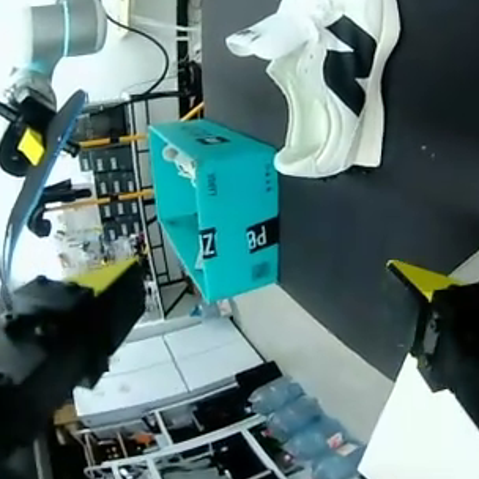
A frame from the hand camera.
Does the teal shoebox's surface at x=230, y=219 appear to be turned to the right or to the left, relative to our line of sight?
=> to the right
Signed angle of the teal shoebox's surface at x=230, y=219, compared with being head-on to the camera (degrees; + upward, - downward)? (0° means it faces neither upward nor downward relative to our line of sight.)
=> -24
